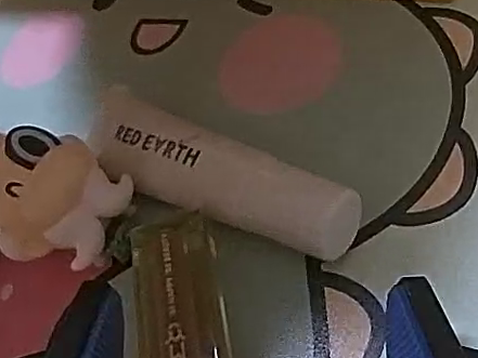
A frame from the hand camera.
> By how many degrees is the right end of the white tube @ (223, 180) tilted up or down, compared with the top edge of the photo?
down by 24 degrees
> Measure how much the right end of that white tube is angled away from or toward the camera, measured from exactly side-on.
toward by 34 degrees
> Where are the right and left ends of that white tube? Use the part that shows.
(355, 237) and (92, 122)
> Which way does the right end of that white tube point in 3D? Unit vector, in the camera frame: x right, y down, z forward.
[0.78, 0.34, -0.52]
